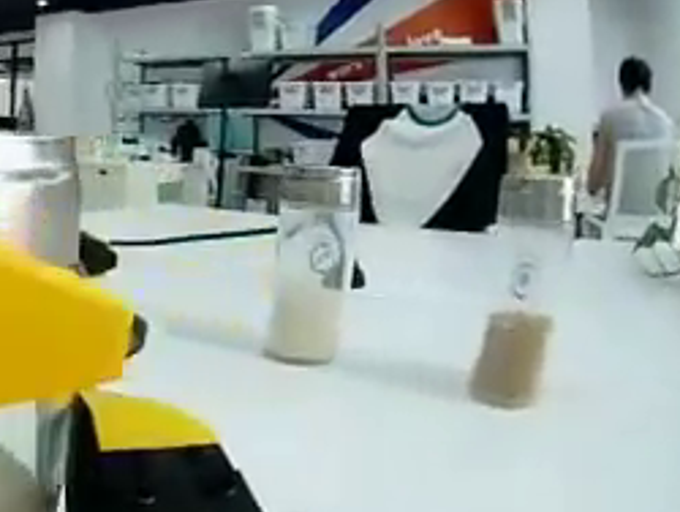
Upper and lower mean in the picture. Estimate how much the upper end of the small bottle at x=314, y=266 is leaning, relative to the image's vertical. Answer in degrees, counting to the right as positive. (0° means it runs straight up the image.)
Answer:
6
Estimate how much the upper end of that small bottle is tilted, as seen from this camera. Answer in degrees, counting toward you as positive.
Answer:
10
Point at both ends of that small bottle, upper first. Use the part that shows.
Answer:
x=320, y=168 and x=299, y=362
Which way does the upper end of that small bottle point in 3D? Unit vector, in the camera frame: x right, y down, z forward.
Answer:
x=0.08, y=-0.98, z=-0.16
